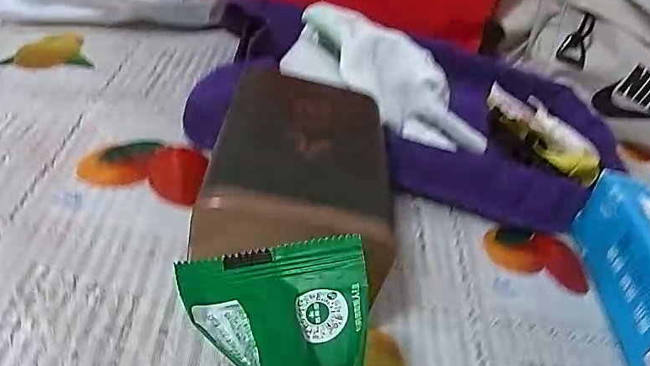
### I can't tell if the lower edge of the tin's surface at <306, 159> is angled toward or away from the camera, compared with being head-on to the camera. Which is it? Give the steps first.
Normal (right, down, forward): x=0.24, y=-0.77, z=-0.59
Result: Toward.

